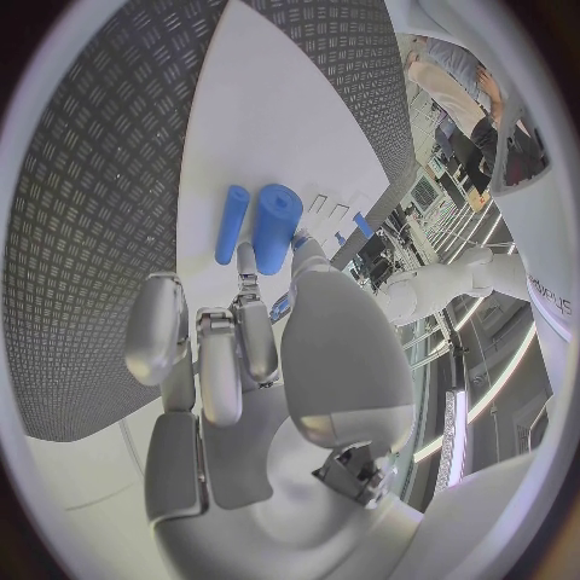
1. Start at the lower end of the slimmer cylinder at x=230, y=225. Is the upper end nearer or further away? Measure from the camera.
Nearer
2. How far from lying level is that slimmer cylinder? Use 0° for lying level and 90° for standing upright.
5 degrees
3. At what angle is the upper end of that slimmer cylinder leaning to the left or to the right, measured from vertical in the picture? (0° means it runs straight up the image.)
To the right by 14 degrees
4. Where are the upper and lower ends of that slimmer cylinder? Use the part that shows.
x=241, y=186 and x=221, y=264
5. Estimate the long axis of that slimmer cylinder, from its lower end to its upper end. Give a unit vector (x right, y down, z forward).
x=0.46, y=-0.63, z=-0.62
